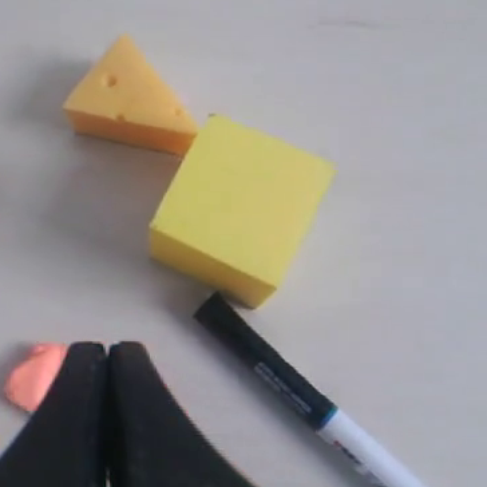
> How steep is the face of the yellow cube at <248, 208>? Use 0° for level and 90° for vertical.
1°
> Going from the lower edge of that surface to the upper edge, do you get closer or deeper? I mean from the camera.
deeper
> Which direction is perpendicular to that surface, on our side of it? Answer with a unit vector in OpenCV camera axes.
(0.12, -0.26, -0.96)
